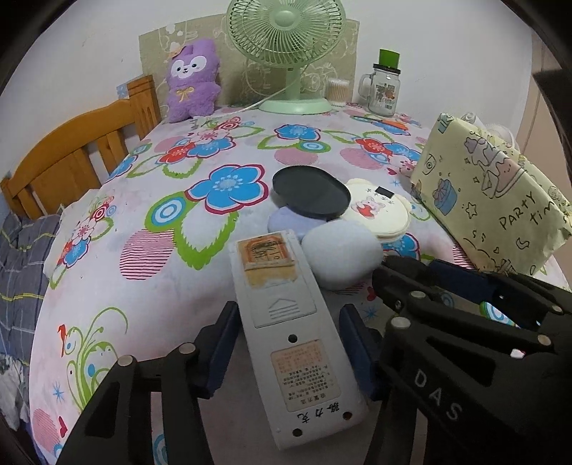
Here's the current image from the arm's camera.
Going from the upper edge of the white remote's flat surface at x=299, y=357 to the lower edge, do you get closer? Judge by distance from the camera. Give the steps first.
Normal (right, down, forward): x=-0.01, y=-0.69, z=-0.73
Result: Yes.
